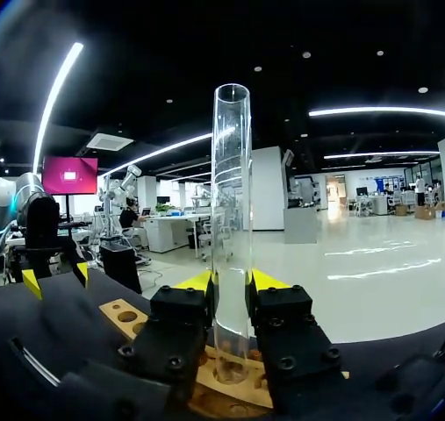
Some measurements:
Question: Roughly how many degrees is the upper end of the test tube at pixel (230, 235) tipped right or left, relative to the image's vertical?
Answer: 0°

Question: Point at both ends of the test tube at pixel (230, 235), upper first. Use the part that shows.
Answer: (232, 84) and (231, 383)

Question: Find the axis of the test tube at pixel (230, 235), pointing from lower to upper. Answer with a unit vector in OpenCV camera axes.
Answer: (0.01, -1.00, 0.02)

